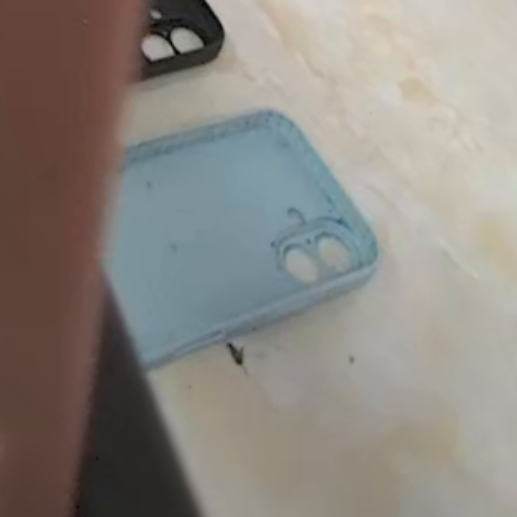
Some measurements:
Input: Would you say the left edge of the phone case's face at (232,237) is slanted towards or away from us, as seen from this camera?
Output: towards
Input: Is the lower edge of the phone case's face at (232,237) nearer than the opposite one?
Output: yep
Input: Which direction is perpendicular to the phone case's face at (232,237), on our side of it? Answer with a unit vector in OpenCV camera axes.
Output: [0.40, -0.53, -0.75]
